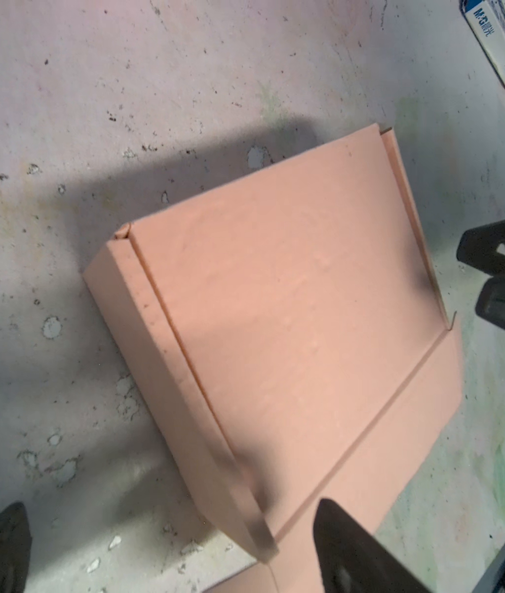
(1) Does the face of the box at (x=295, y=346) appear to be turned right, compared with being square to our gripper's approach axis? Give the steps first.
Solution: Normal (right, down, forward): x=0.67, y=-0.16, z=-0.73
Fingers: x=-0.23, y=-0.38, z=0.89
Result: Yes
